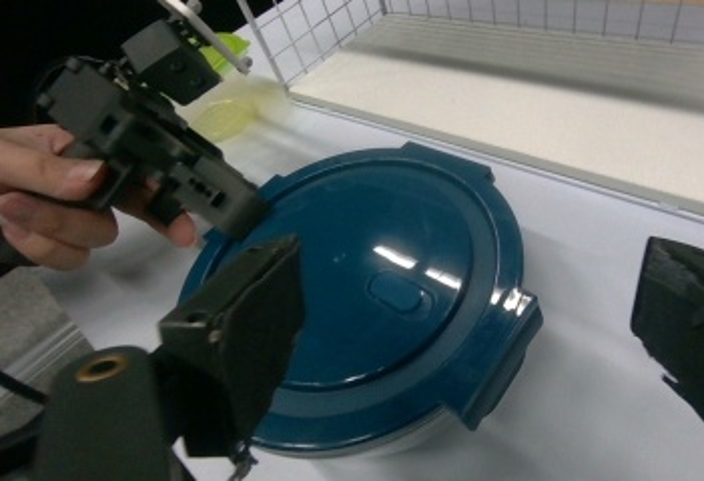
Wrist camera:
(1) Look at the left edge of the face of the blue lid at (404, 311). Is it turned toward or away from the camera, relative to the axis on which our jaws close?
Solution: Away
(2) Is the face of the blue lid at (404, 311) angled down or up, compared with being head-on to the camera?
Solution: Up
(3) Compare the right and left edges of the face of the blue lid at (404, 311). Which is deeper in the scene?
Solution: Left
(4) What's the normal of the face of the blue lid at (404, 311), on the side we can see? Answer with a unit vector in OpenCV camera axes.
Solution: (-0.34, -0.62, -0.71)
